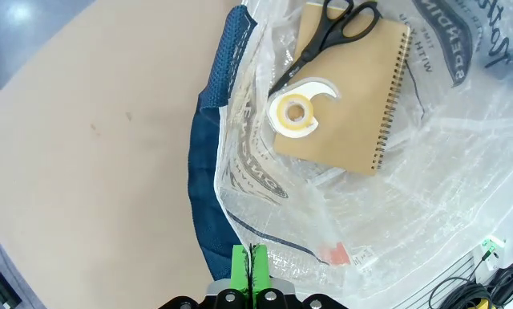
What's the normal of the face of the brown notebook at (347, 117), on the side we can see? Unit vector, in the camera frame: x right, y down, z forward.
x=-0.23, y=0.19, z=-0.95
